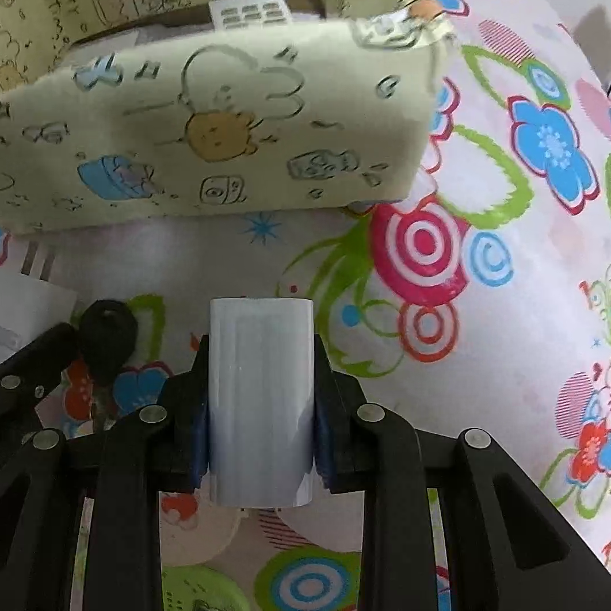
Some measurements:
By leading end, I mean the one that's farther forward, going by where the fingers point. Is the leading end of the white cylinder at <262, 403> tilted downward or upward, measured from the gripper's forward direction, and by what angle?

Upward by 58°.

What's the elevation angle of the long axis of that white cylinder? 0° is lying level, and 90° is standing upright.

1°.

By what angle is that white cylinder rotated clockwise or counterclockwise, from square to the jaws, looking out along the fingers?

Counterclockwise by 2°.

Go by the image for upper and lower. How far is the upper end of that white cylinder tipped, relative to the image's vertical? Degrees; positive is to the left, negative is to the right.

1

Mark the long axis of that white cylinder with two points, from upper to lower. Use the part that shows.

<259, 298> and <264, 507>

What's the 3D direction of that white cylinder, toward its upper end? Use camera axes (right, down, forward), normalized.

(-0.05, -0.99, 0.16)

